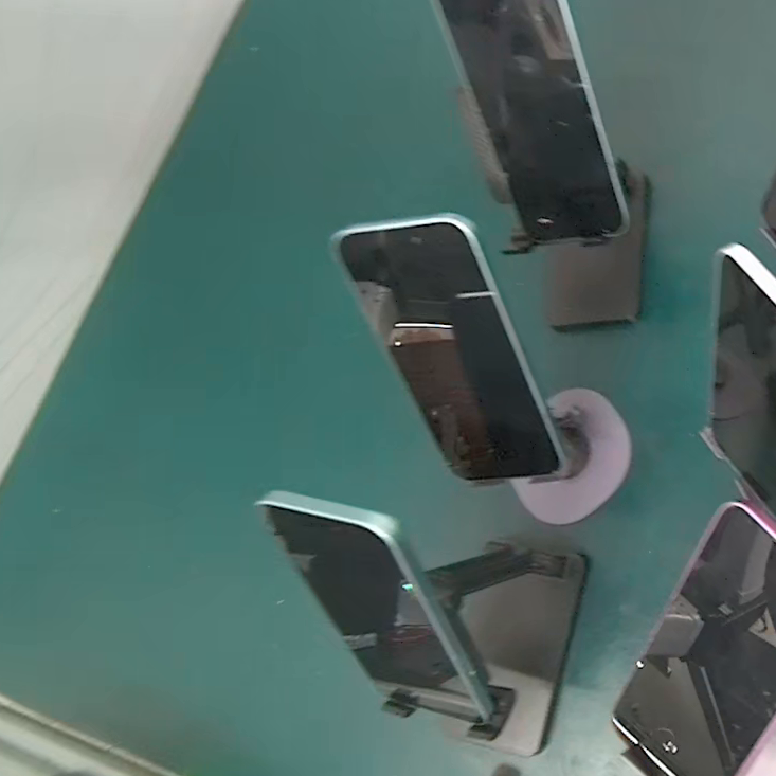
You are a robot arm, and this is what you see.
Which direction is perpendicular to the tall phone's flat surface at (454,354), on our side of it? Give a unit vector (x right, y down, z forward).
x=-0.47, y=0.55, z=-0.69
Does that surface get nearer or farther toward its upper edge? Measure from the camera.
Nearer.
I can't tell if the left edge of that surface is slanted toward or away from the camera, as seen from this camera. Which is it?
Away from the camera.
